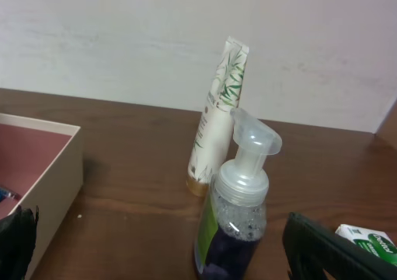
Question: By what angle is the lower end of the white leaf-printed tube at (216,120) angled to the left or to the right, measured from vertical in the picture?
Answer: 15° left

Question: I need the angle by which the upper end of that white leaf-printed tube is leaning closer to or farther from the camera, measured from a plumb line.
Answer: 4° farther

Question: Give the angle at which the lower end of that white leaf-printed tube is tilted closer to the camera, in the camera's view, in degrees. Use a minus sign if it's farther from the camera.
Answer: -22

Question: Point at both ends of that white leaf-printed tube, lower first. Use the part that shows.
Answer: (195,195) and (238,39)

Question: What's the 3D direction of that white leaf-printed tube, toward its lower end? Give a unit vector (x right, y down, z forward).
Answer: x=-0.22, y=0.88, z=0.43

